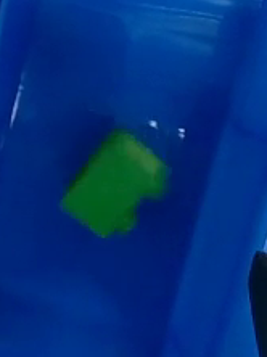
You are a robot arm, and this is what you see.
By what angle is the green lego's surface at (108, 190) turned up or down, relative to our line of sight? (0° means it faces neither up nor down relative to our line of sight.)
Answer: down by 8 deg
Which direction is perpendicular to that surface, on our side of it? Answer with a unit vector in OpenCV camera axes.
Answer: (0.04, 0.13, -0.99)
